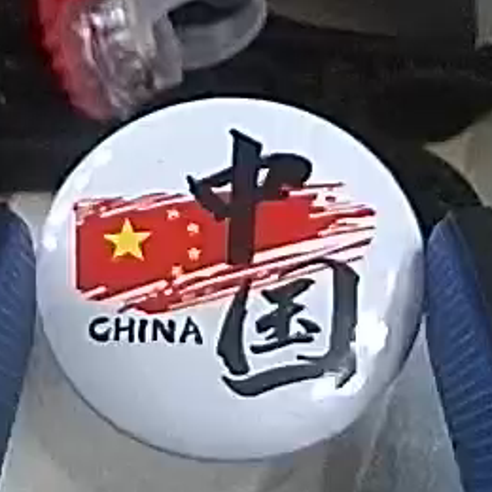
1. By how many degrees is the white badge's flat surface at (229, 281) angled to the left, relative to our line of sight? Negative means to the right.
0
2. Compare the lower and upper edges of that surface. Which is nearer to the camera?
Lower
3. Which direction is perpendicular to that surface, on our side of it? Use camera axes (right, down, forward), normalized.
(0.01, -0.37, -0.93)
